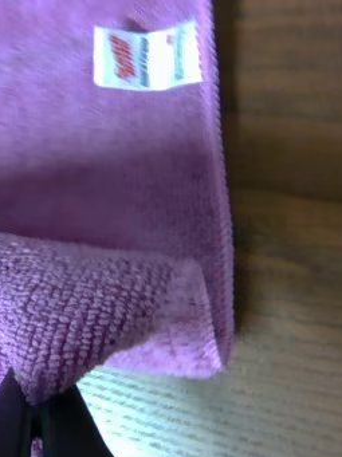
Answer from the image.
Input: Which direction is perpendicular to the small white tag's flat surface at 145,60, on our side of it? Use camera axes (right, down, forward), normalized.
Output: x=-0.21, y=-0.02, z=-0.98
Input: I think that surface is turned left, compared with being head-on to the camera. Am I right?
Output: Yes
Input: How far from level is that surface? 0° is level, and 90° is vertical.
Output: 1 deg
